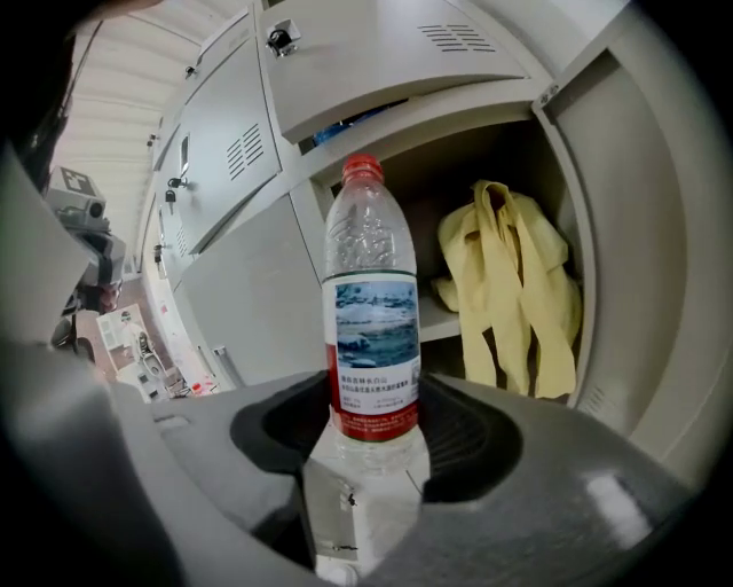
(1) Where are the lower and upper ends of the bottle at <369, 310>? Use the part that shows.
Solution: <375, 473> and <363, 154>
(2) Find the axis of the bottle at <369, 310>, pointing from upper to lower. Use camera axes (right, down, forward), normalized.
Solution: (0.04, 0.99, -0.15)
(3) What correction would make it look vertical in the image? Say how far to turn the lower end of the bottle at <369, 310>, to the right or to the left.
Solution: turn it to the left by 2 deg
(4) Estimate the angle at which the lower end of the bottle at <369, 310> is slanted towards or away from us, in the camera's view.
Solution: towards us by 7 deg
